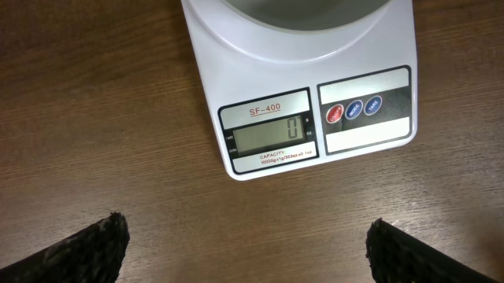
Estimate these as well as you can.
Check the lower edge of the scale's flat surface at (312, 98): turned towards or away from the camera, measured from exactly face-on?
Away from the camera

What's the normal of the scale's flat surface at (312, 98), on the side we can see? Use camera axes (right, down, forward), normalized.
x=0.03, y=0.32, z=-0.95

